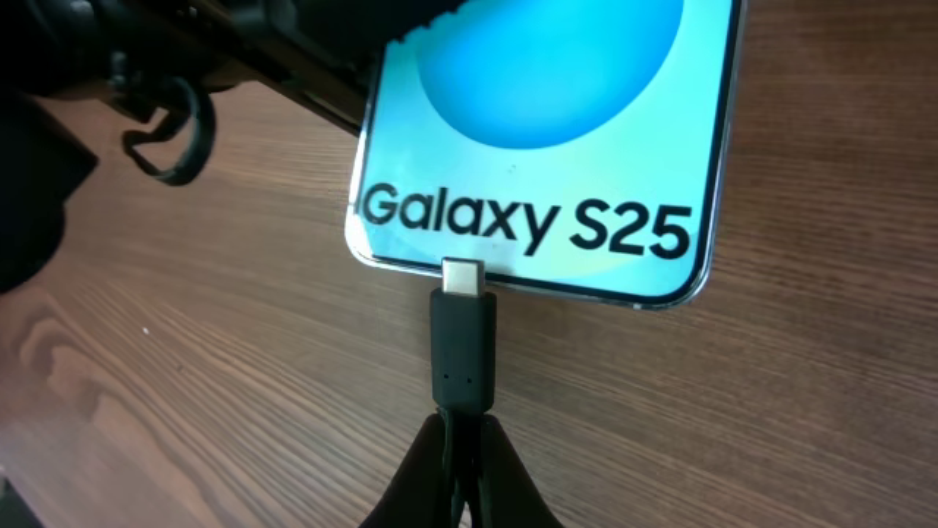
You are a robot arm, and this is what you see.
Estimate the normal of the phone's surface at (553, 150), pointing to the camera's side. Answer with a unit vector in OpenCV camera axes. [-0.36, -0.08, -0.93]
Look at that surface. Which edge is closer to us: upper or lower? lower
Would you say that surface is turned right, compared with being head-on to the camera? nope
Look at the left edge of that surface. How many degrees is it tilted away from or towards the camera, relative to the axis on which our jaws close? away by 21 deg
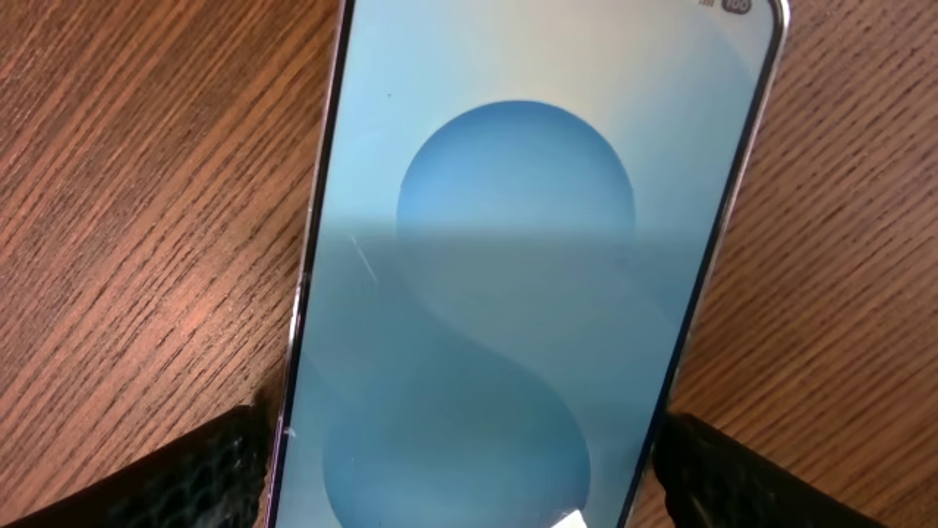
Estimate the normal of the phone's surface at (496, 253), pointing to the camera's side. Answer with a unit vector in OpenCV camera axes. [-0.02, 0.19, -0.98]
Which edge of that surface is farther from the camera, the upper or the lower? lower
